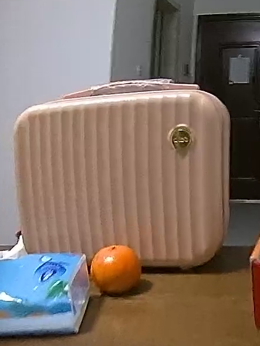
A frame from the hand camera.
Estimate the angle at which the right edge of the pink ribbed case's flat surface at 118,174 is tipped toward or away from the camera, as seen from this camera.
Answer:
toward the camera by 20 deg
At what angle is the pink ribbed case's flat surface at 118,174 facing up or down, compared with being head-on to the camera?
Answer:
down by 7 deg
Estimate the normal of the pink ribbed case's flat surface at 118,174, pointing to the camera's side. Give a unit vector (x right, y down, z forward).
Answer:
[-0.31, 0.12, -0.94]
